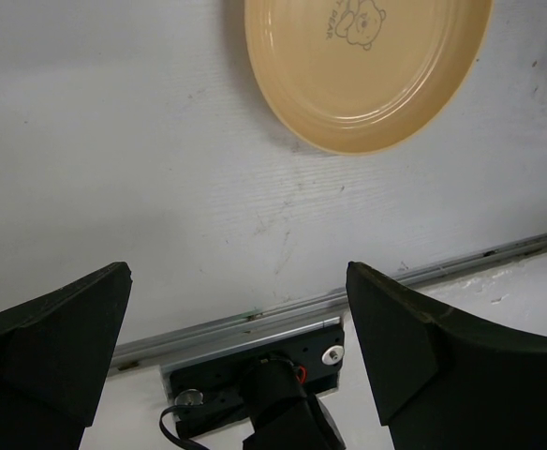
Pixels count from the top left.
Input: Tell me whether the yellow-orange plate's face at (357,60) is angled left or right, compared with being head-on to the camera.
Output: Right.
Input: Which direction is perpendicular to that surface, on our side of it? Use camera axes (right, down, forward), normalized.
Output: [0.36, 0.38, -0.85]
